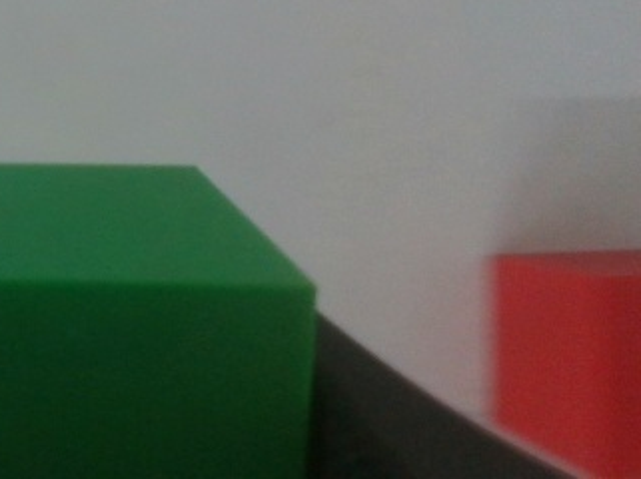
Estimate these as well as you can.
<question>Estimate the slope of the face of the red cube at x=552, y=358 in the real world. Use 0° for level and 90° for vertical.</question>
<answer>88°</answer>
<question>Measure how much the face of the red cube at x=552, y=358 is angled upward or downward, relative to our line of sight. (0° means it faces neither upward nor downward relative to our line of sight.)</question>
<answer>3° down</answer>
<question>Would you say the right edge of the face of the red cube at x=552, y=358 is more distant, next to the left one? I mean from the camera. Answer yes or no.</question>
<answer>no</answer>
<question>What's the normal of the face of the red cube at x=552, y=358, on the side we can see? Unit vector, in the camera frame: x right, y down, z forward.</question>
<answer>[-0.96, -0.01, -0.30]</answer>
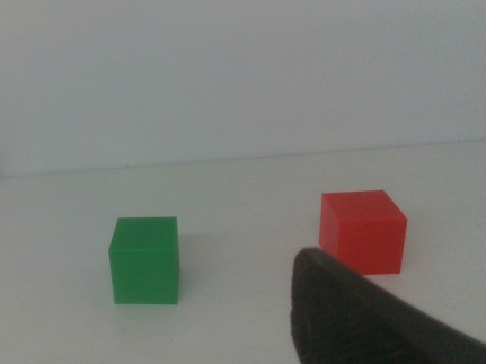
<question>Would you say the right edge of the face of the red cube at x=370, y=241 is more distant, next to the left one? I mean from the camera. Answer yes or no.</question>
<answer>yes</answer>
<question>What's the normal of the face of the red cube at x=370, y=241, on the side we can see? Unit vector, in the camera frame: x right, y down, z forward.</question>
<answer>[0.09, 0.46, -0.89]</answer>
